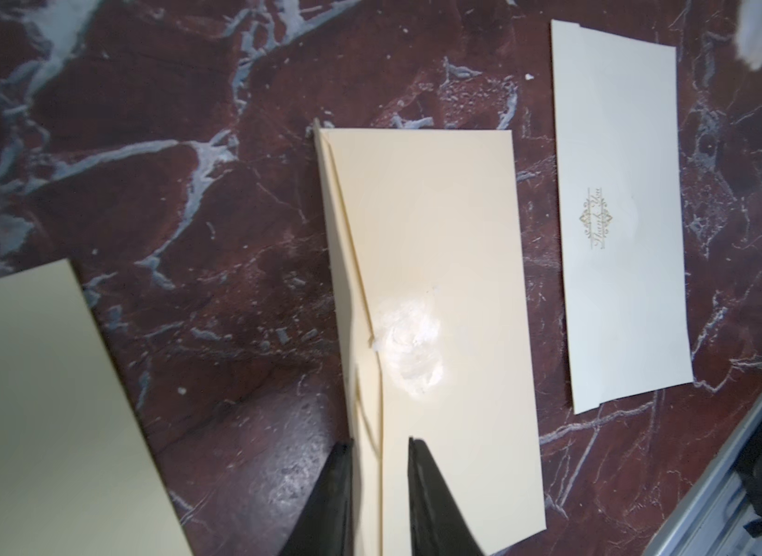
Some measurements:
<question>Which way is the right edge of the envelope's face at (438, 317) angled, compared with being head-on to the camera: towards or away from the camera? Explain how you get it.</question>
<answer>Normal (right, down, forward): x=0.31, y=0.01, z=-0.95
Result: Away.</answer>
